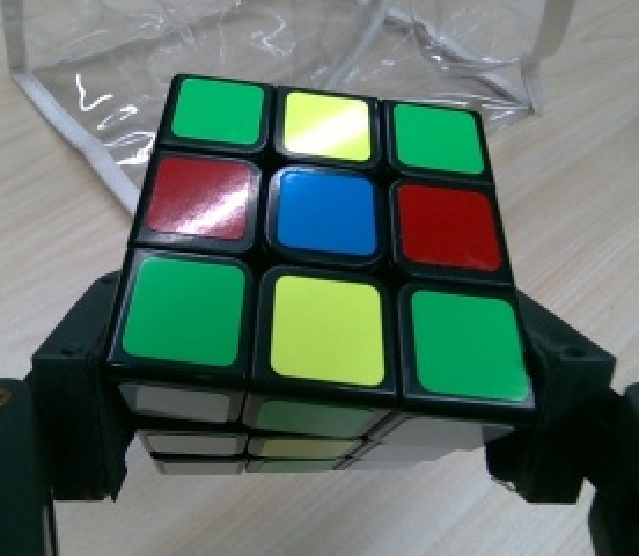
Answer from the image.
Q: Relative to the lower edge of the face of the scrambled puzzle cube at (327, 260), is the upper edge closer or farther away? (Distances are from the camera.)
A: Farther away.
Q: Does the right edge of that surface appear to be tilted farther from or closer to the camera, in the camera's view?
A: Farther from the camera.
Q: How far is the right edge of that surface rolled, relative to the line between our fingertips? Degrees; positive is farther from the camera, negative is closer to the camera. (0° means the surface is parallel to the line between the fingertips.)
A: 3
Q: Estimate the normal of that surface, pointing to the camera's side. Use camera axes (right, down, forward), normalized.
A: (0.16, -0.50, -0.85)
